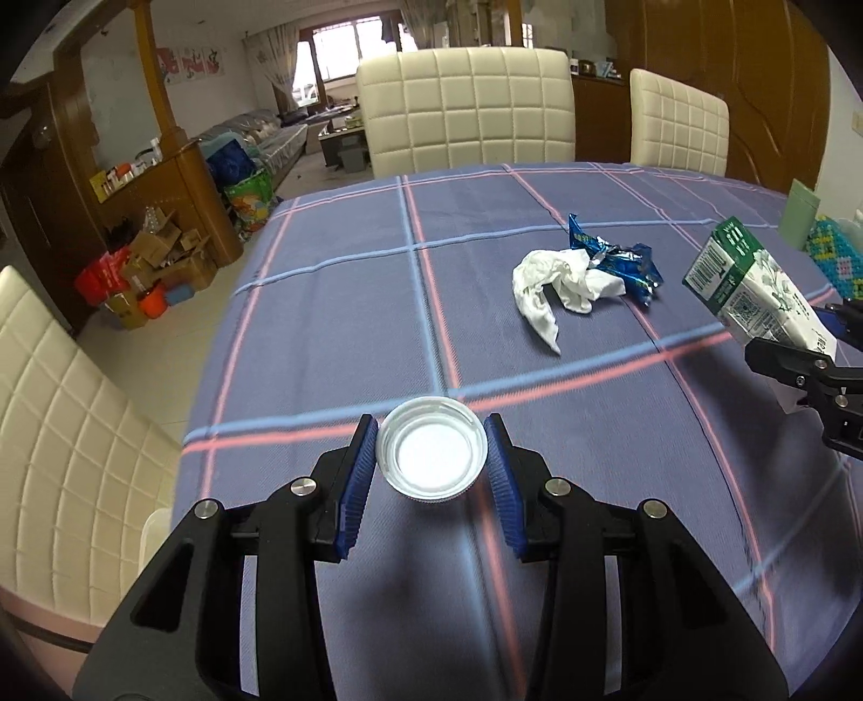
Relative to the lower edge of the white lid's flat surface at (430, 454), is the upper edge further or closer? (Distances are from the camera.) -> further
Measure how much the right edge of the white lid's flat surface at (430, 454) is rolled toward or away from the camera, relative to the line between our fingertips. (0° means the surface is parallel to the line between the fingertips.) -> toward by 2°
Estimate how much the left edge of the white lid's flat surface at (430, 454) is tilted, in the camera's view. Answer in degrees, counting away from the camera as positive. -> 1
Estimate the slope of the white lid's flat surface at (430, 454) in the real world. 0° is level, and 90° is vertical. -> 6°
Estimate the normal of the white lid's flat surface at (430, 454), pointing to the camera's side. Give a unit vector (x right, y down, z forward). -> (-0.02, -0.60, -0.80)
